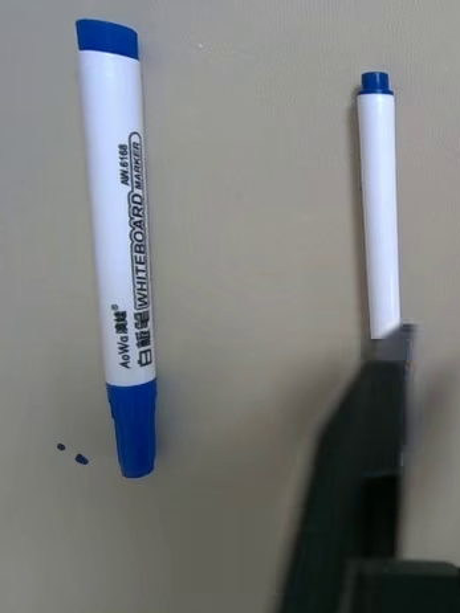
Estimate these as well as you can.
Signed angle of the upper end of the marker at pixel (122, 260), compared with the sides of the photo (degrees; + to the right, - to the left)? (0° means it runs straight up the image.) -3
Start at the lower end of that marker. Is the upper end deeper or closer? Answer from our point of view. Closer
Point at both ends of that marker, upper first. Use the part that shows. (109, 22) and (136, 477)
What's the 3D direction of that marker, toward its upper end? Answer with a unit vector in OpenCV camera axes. (0.00, -0.97, -0.25)
